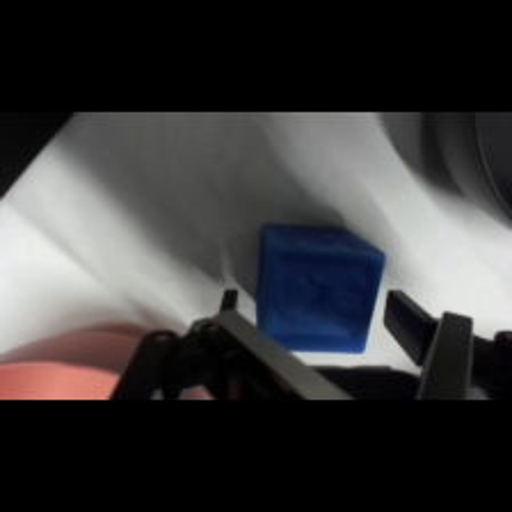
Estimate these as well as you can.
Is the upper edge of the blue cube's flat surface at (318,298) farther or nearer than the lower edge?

nearer

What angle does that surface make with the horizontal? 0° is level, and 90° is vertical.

2°

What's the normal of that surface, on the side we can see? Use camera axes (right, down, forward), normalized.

(0.00, 0.25, -0.97)

